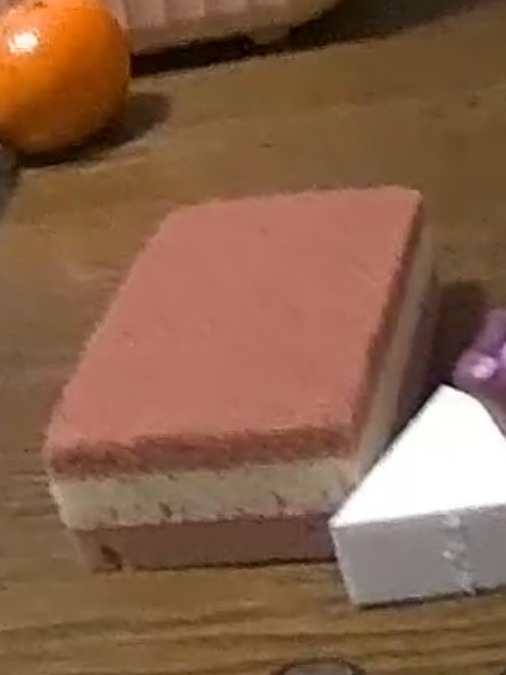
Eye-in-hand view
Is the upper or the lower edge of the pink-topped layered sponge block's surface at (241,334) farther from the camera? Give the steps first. Normal (right, down, forward): [-0.26, -0.83, -0.50]
Result: Upper.
